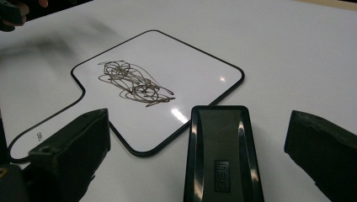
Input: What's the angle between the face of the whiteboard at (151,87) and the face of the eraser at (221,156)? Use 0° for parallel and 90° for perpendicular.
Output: 0°
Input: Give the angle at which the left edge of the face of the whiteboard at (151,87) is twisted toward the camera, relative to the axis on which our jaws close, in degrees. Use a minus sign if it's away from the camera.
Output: -8
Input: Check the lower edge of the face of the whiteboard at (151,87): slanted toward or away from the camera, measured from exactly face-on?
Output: toward
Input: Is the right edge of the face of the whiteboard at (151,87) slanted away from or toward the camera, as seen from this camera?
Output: toward
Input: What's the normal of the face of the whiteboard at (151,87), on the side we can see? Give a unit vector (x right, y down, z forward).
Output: [-0.13, -0.67, -0.73]
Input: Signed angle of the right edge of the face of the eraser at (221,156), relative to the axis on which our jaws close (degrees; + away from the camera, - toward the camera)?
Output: -8
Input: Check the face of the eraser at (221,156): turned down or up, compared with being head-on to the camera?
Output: up
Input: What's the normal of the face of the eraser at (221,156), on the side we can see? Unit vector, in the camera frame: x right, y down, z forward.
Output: [-0.13, -0.68, -0.73]
